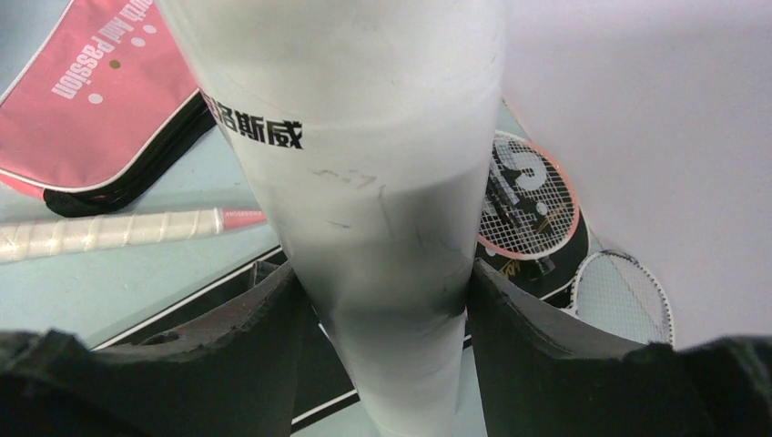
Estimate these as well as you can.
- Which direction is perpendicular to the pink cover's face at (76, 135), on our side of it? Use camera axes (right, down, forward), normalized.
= (0.43, -0.44, -0.79)
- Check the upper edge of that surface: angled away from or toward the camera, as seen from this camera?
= Away
